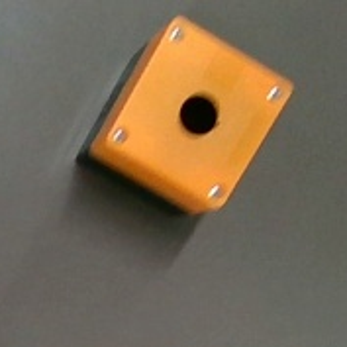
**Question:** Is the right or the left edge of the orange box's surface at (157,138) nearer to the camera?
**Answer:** Left.

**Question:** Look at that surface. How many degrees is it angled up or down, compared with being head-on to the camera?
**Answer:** Up by 10°.

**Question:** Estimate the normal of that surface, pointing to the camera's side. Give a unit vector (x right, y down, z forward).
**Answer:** (0.36, -0.13, -0.92)

